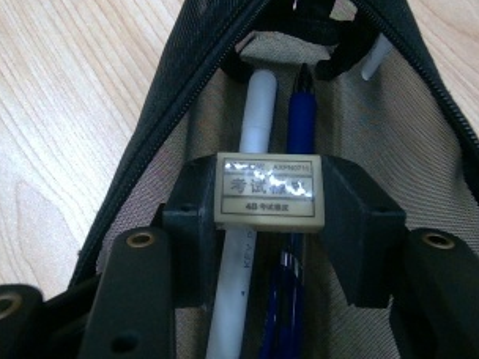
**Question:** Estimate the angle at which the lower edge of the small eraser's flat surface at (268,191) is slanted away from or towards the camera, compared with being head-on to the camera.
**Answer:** 15° towards the camera

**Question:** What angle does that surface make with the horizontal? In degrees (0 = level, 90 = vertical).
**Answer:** 6°

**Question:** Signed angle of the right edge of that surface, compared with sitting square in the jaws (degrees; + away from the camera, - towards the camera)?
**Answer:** -1

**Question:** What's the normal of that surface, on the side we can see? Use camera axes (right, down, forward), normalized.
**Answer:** [0.01, -0.29, -0.96]

